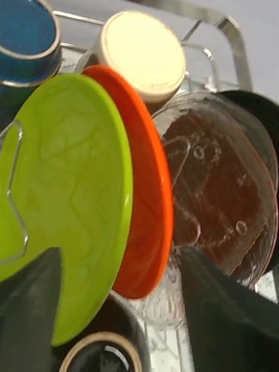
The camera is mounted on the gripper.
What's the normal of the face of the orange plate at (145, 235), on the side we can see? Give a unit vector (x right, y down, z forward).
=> (-0.74, 0.23, -0.63)
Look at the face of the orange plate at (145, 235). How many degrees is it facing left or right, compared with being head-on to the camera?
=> 51 deg left
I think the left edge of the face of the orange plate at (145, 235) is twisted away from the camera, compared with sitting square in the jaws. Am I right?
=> yes
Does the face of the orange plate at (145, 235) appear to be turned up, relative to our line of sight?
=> no
